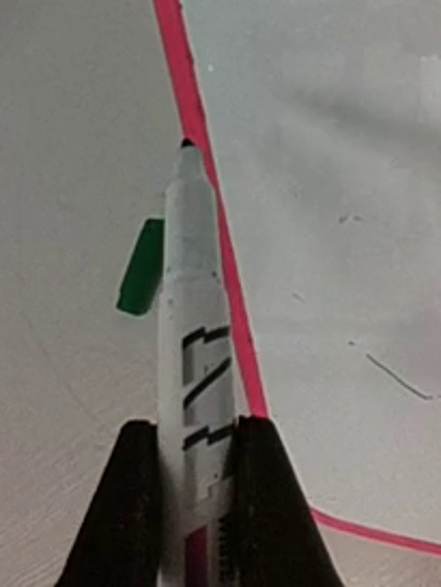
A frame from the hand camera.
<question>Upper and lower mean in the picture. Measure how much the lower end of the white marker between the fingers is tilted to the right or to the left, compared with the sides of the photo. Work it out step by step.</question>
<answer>Ends: lower (198, 586); upper (191, 142)
Result: To the right by 1°.</answer>
